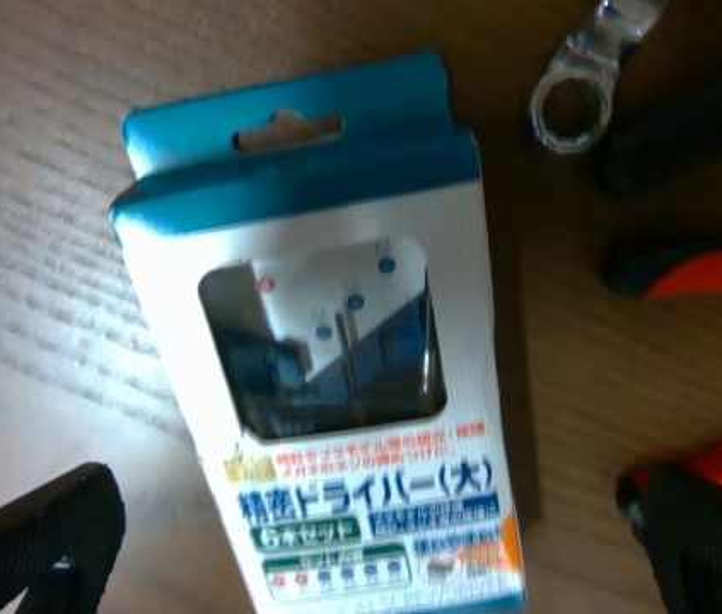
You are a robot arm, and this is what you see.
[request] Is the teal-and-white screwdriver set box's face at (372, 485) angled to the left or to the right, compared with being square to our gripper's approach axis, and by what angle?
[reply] 0 degrees.
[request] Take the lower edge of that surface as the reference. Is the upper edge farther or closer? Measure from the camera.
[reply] Closer.
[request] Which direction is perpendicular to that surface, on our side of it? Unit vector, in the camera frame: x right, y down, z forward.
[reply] (-0.02, 0.36, -0.93)
